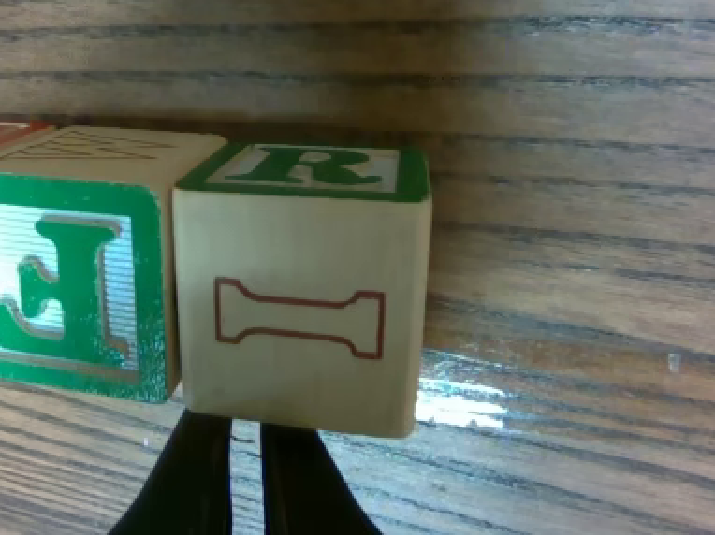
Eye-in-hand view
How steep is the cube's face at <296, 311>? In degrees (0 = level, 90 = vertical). 3°.
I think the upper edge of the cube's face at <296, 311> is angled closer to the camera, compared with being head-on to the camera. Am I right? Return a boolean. True
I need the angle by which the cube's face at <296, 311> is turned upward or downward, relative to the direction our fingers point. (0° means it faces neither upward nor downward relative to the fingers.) 8° up.
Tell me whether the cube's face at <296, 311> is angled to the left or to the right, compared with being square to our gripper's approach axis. Left.
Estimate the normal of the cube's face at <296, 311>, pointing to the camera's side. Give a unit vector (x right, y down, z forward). [-0.02, 0.39, -0.92]
